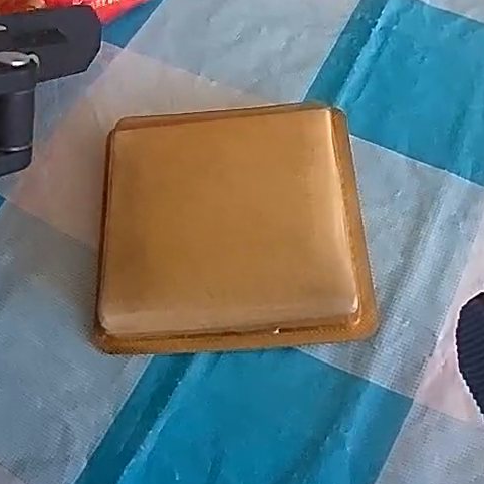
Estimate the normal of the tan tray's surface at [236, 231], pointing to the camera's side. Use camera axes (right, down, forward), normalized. x=-0.07, y=-0.41, z=-0.91
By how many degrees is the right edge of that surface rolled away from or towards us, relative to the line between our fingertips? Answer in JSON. {"direction": "towards", "degrees": 6}
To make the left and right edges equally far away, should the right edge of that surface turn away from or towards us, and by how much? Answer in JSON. {"turn": "away", "degrees": 5}
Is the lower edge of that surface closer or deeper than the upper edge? Closer
